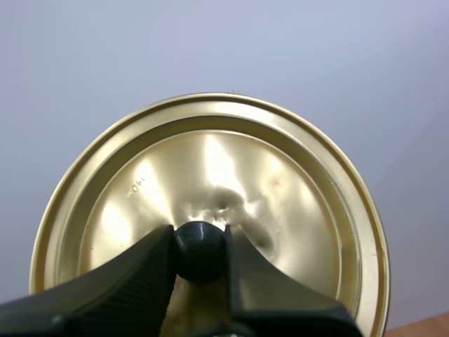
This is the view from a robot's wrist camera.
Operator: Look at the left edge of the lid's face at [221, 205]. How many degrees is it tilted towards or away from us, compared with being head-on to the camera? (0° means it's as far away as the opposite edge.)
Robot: 3° away from us
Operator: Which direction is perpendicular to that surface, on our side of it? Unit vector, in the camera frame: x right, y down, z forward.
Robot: [-0.05, -0.20, -0.98]
